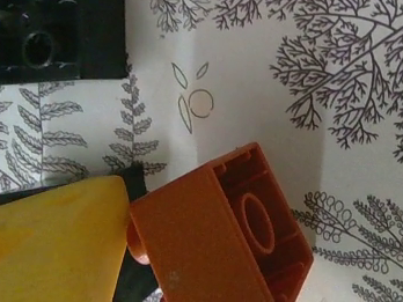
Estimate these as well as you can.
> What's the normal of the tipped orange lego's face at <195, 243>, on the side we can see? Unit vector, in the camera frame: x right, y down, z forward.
x=-0.39, y=0.09, z=-0.92
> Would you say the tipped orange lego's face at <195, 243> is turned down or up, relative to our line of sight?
Down
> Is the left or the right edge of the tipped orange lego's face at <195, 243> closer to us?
The right edge
